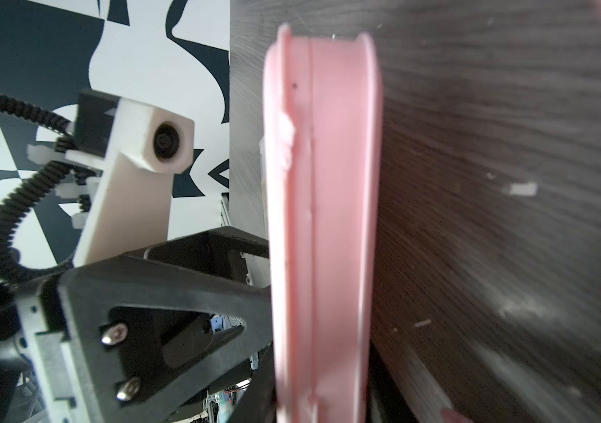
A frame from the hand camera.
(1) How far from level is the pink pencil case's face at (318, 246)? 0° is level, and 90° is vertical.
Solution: 64 deg
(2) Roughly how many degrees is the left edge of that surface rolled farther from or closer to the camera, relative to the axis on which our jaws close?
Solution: 5 deg closer to the camera
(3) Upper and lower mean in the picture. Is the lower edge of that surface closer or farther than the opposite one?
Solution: farther
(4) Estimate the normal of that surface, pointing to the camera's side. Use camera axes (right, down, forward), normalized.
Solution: [0.00, 0.19, -0.98]
